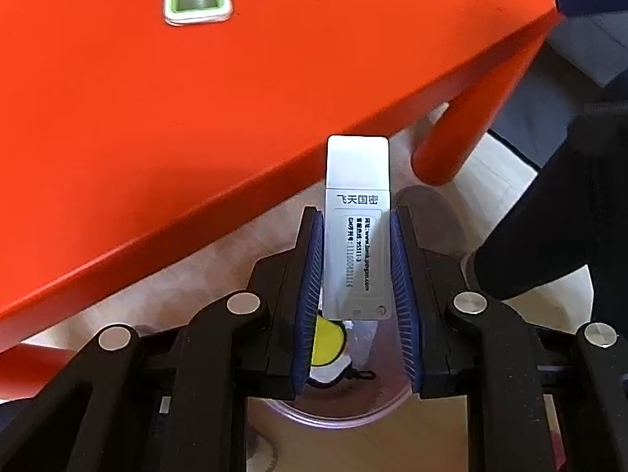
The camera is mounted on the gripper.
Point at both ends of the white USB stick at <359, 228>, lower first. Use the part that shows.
<355, 321> and <362, 136>

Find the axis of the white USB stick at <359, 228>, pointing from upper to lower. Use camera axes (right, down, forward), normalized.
x=-0.07, y=0.99, z=-0.14

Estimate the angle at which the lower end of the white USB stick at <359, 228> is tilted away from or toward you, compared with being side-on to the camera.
10° toward

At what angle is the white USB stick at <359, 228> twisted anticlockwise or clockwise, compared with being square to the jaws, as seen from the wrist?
3° clockwise

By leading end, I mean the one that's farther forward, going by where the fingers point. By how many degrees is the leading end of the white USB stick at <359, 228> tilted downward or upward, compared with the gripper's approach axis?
50° up

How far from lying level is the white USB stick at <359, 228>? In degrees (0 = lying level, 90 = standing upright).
10°

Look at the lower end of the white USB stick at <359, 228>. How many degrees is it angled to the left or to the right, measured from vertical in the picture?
2° left

